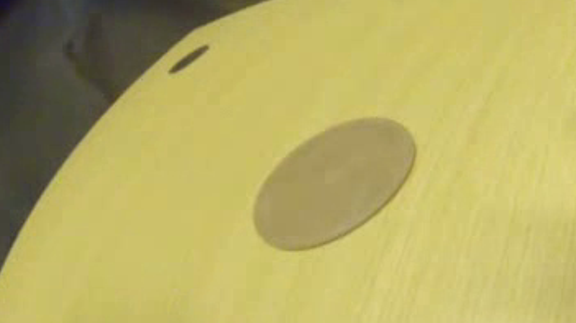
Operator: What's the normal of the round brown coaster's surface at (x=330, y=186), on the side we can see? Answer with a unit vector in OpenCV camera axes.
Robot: (-0.52, -0.69, -0.51)
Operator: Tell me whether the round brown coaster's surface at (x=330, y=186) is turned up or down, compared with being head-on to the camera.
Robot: Up
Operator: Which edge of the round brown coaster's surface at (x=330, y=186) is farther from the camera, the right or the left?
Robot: Left
